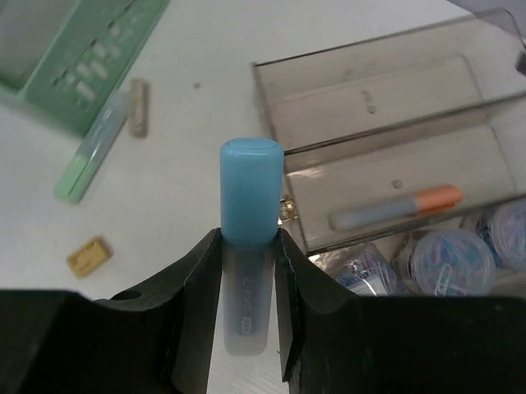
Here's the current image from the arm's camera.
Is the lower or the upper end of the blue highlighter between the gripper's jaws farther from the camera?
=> Lower
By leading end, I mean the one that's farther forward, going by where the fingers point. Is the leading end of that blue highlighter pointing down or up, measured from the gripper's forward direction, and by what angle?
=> 63 degrees up
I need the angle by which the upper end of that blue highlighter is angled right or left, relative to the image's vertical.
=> 2 degrees right
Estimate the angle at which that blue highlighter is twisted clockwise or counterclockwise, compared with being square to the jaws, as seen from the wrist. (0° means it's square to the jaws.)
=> 3 degrees clockwise
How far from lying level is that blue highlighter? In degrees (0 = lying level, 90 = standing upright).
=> 34 degrees
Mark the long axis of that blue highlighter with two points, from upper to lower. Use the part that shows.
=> 252,138 and 244,355
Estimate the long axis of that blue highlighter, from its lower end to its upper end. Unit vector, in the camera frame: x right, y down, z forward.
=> [0.05, -0.92, -0.40]
